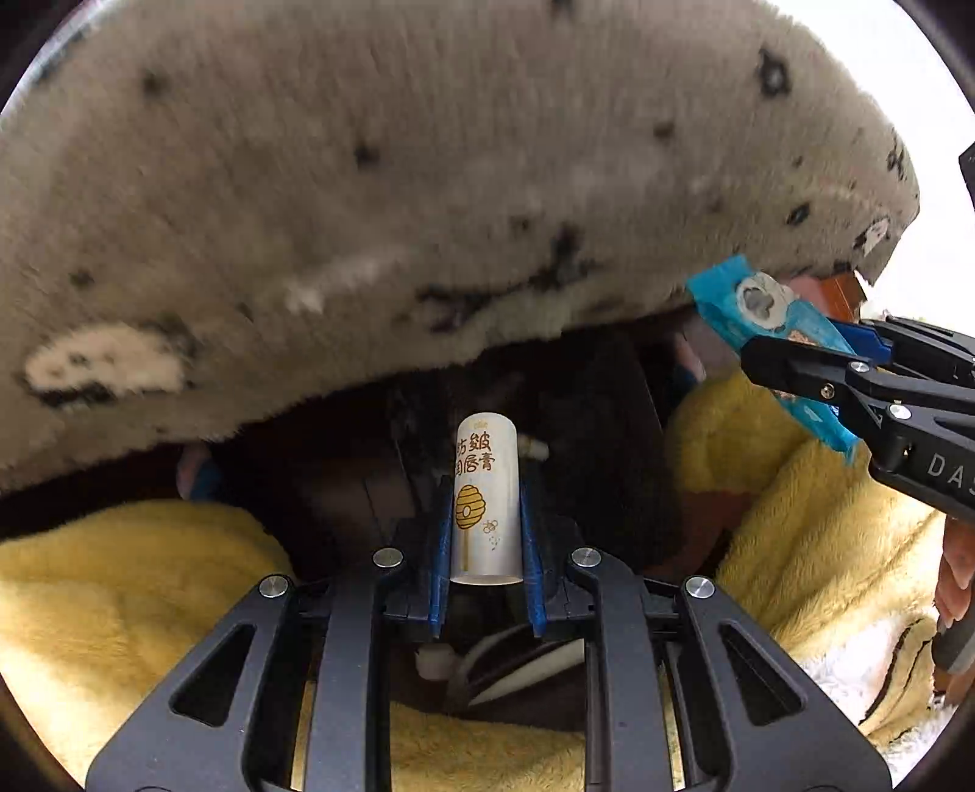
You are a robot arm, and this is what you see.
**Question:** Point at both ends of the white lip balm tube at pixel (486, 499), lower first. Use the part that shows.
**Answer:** (485, 585) and (488, 412)

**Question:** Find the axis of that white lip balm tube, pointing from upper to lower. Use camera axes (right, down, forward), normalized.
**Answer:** x=-0.01, y=0.81, z=-0.58

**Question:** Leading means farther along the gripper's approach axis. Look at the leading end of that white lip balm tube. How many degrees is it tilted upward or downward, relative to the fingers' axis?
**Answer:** 39 degrees up

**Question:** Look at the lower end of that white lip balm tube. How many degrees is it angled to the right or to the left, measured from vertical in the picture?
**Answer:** 1 degree left

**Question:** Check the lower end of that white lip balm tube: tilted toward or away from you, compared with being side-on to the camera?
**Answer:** toward

